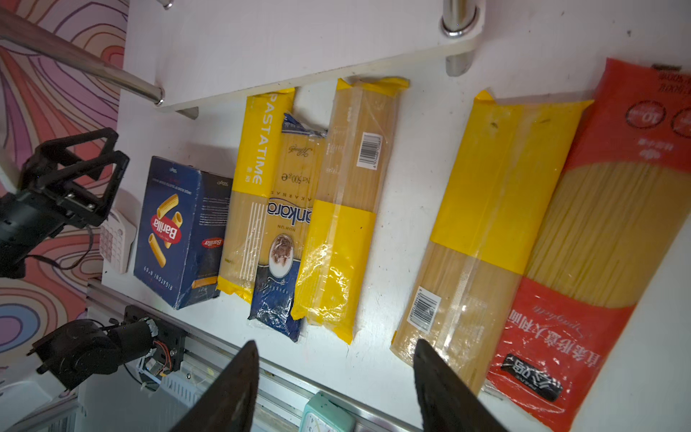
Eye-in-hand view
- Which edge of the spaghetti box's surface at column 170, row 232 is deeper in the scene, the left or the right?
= Left
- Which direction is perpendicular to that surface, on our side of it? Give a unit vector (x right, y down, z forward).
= x=-0.43, y=-0.01, z=-0.90
